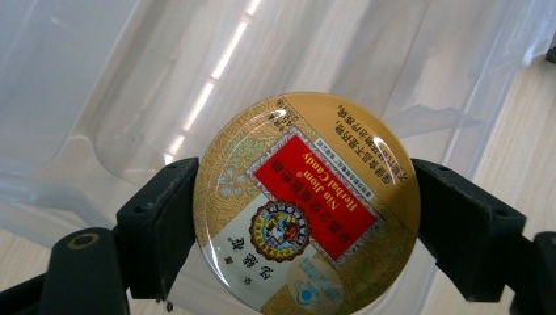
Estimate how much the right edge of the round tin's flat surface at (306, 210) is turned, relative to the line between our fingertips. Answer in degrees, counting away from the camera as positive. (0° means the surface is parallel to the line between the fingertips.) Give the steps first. Normal (right, down, forward): (0.02, -0.03, -1.00)
Line between the fingertips: (1.00, 0.00, 0.00)
Result: 1
